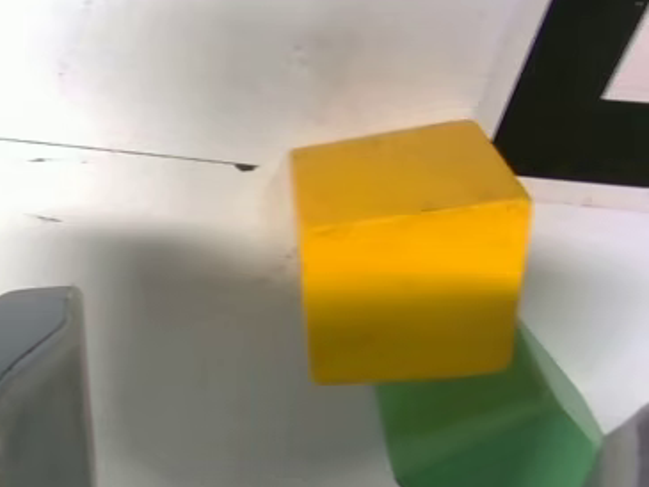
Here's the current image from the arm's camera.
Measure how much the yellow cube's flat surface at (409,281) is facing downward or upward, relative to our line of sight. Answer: Down by 32°.
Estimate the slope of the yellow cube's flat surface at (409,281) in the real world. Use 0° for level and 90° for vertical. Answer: 2°.
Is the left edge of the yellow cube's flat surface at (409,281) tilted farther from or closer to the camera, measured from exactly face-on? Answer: Closer.
